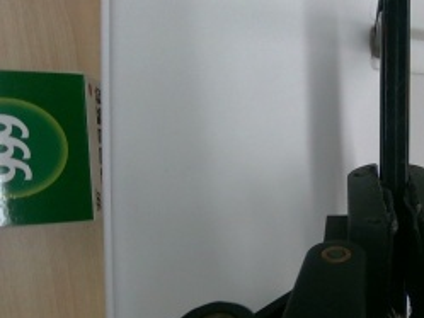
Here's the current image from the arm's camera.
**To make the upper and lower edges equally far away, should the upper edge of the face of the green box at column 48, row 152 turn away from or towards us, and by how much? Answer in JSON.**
{"turn": "towards", "degrees": 1}

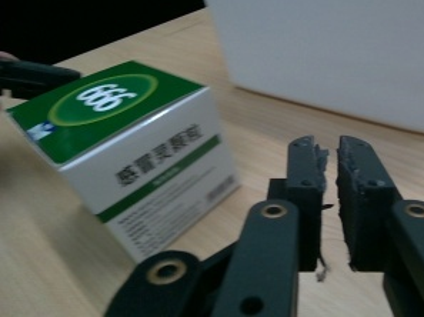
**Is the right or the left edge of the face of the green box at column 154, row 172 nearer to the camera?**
left

